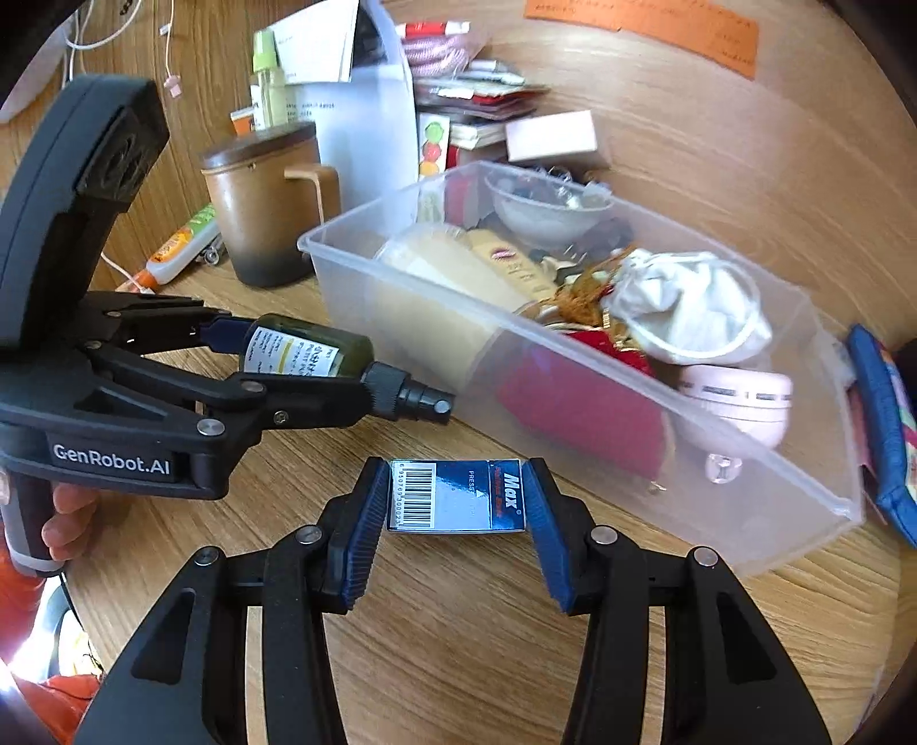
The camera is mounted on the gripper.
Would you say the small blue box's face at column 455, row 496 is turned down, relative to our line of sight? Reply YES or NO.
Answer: NO
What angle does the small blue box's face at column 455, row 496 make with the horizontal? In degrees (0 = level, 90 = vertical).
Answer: 7°
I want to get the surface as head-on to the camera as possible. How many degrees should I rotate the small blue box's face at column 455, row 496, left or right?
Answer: 0°
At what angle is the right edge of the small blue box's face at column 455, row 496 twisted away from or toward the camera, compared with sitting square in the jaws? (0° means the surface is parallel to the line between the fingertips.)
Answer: 0°
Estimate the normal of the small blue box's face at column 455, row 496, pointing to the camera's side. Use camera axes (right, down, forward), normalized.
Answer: x=0.01, y=-0.56, z=-0.83
